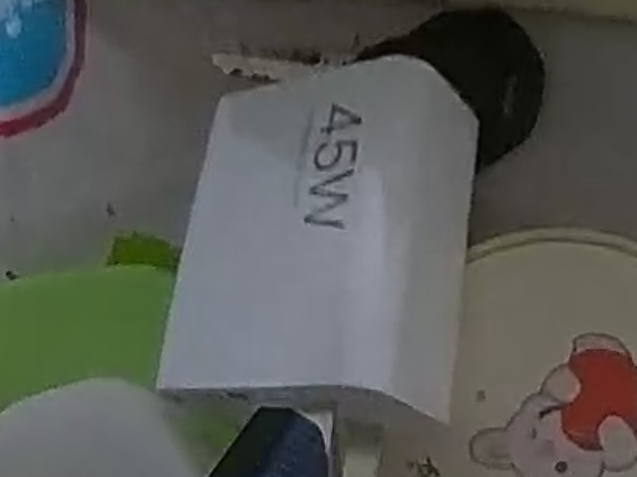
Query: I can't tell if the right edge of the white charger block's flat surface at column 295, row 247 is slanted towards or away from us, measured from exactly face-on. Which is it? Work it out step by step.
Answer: Normal (right, down, forward): [-0.58, -0.40, -0.71]
Result: Towards us.
